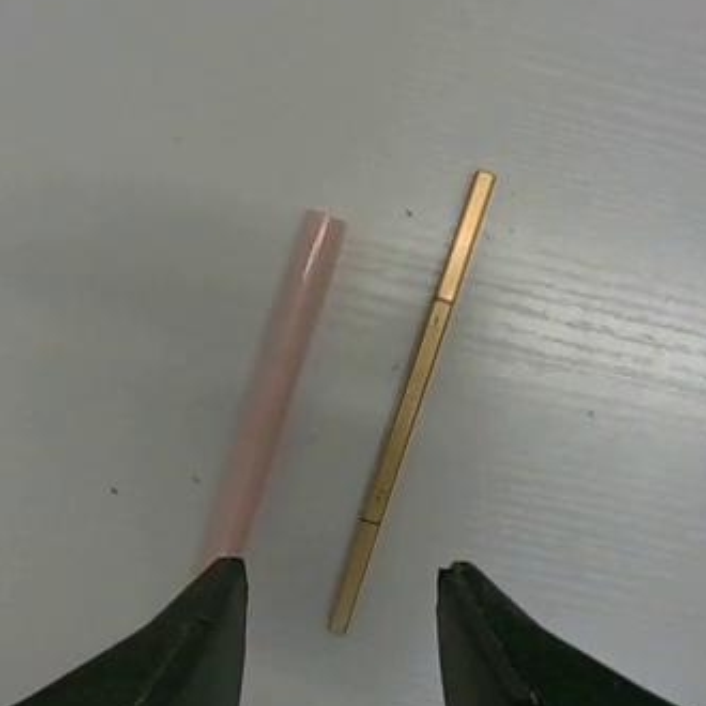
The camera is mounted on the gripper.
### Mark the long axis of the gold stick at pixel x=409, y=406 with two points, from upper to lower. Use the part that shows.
x=487, y=171 and x=333, y=632

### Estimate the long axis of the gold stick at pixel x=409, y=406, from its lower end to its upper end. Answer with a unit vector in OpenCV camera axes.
[0.30, -0.95, -0.09]

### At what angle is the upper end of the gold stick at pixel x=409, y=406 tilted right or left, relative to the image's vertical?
18 deg right

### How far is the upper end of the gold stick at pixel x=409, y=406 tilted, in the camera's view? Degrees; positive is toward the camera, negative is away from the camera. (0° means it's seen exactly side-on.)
8

